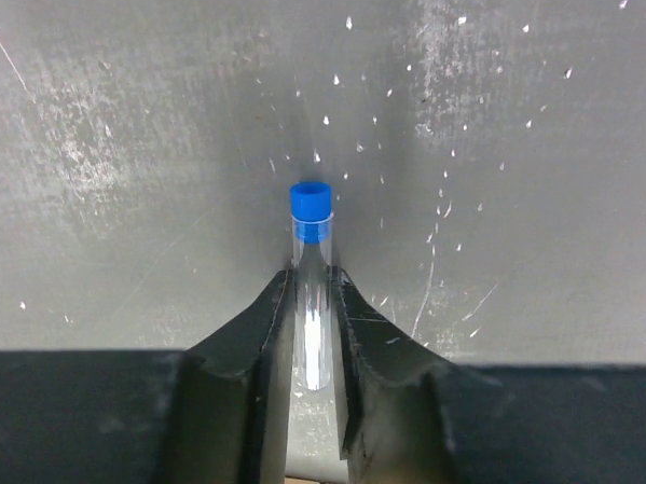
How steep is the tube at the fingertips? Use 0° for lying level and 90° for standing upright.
2°
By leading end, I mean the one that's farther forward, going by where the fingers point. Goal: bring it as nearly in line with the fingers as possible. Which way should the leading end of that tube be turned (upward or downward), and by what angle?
turn it 68° downward
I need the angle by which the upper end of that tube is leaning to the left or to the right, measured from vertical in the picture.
0°
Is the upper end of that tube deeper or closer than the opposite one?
closer
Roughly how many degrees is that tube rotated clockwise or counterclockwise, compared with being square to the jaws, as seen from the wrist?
1° clockwise
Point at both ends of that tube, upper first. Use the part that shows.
column 313, row 182 and column 311, row 390
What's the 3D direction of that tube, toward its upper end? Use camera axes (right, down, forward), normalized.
x=0.02, y=-0.86, z=-0.51
